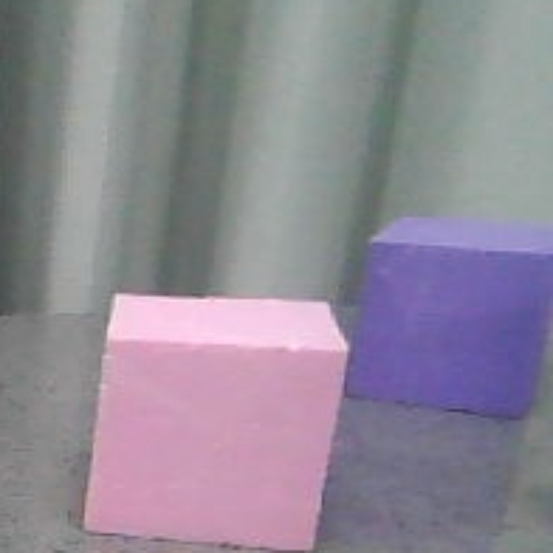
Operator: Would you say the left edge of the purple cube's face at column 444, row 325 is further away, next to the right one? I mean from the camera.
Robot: yes
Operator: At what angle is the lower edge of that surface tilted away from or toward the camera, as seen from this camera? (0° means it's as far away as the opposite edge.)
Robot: away by 12°
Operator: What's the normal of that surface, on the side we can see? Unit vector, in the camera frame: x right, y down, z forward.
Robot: (-0.25, 0.17, -0.95)
